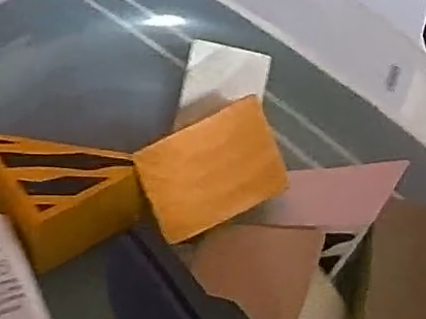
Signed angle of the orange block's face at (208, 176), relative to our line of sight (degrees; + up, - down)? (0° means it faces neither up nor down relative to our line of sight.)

-5

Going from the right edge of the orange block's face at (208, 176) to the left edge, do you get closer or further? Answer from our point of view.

Closer.

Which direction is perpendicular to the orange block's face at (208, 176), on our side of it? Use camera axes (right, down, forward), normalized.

(0.18, 0.06, -0.98)

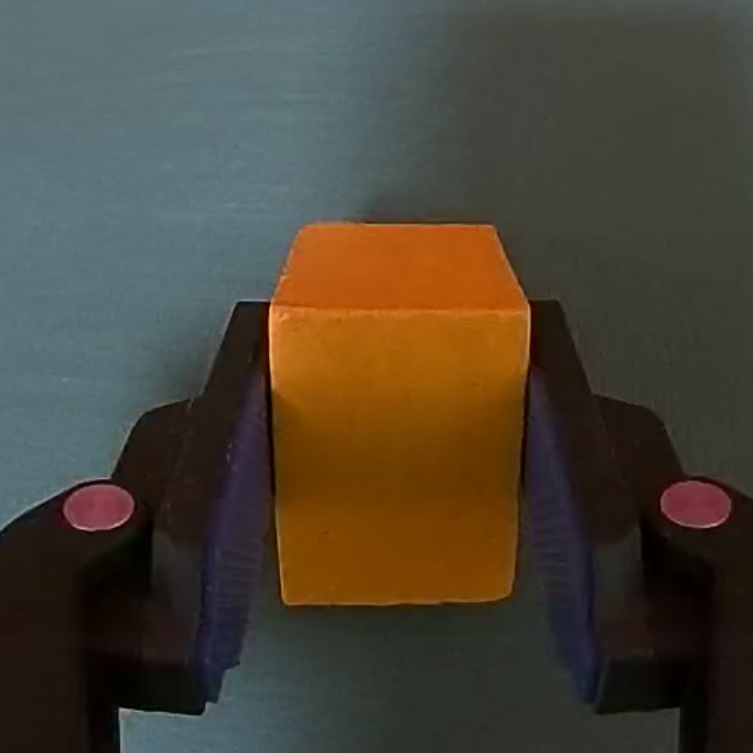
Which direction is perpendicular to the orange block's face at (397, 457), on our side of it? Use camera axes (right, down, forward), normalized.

(-0.01, 0.43, -0.90)

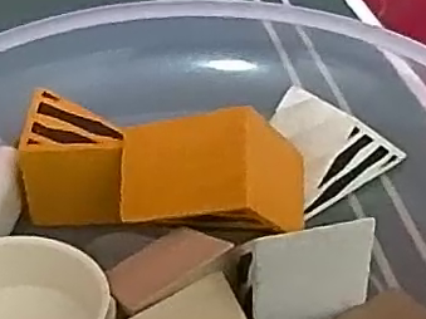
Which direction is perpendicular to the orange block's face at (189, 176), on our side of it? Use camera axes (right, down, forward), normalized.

(-0.43, -0.29, -0.85)

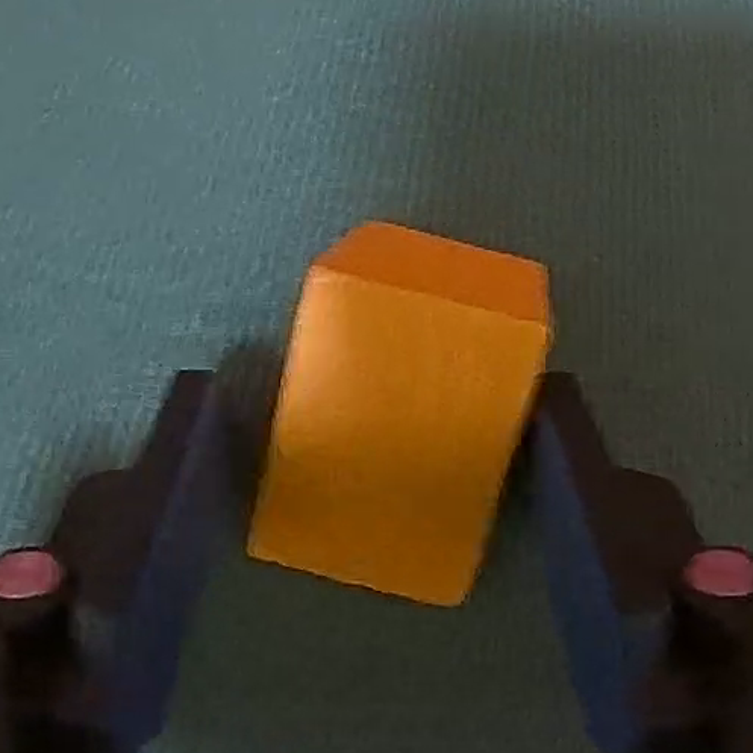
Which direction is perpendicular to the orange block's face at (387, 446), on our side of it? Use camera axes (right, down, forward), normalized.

(-0.14, 0.32, -0.94)

